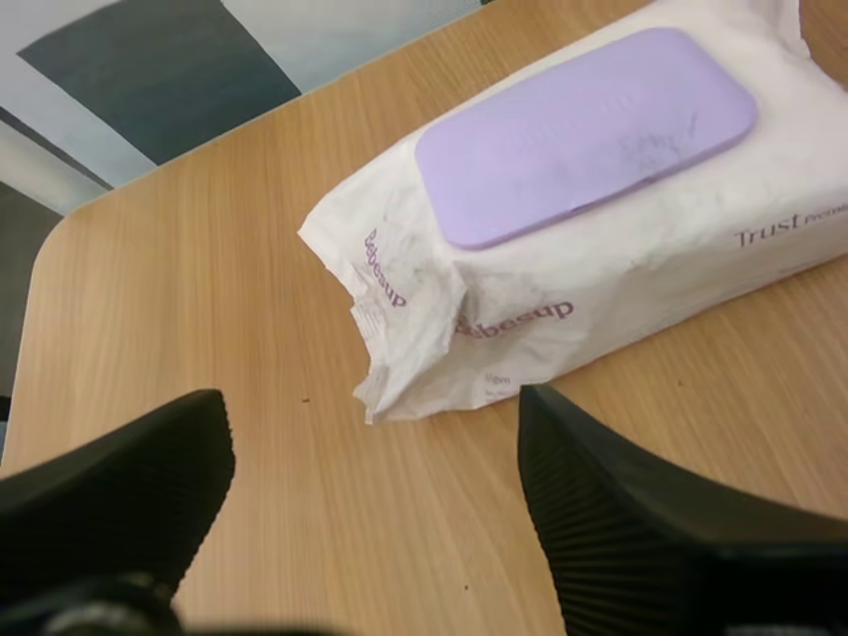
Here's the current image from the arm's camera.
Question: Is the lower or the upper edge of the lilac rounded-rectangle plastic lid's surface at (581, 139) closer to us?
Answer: Lower.

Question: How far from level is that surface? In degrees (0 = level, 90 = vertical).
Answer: 1 deg.

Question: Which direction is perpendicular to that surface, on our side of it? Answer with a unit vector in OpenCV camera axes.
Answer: x=-0.36, y=-0.40, z=-0.85

